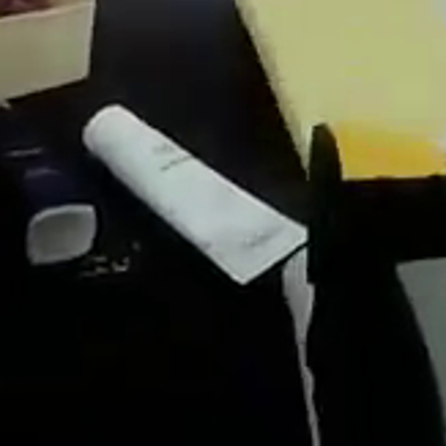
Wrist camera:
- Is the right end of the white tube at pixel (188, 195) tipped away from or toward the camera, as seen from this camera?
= toward
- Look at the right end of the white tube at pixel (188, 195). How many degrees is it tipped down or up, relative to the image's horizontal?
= 38 degrees down
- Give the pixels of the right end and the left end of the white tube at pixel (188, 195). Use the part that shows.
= (285, 266) and (94, 117)
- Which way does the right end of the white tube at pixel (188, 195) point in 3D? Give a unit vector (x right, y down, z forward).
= [0.74, 0.60, -0.30]
